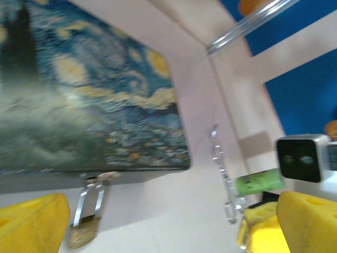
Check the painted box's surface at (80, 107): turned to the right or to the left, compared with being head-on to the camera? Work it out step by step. Normal (right, down, forward): x=0.74, y=-0.36, z=-0.57
Result: To the right.
